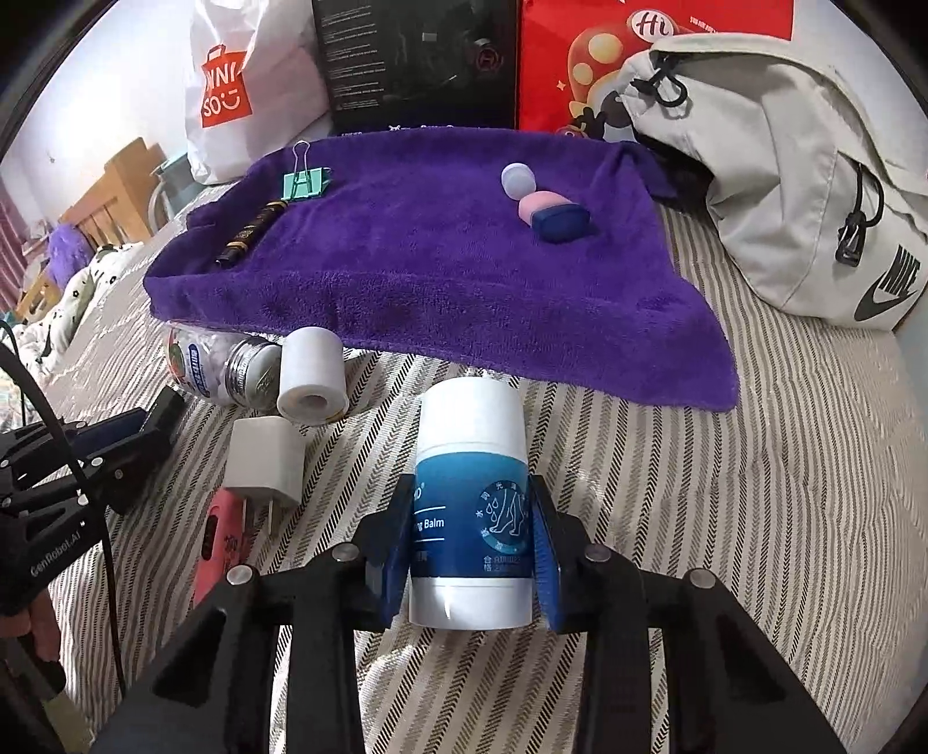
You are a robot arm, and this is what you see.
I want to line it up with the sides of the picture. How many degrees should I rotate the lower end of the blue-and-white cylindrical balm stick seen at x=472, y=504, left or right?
Turn it right by 1 deg
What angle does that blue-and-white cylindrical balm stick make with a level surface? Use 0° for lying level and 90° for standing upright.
2 deg
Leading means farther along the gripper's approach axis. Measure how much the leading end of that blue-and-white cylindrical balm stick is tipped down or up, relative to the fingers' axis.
Up by 46 deg
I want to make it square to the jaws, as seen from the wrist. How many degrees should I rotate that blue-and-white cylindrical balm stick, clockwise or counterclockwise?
Turn it counterclockwise by 1 deg
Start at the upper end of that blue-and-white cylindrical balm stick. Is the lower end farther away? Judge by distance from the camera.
No
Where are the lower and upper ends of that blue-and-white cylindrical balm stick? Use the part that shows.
x=469, y=629 and x=474, y=377
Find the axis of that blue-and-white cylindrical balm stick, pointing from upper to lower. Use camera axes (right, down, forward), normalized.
(-0.03, 0.85, -0.52)
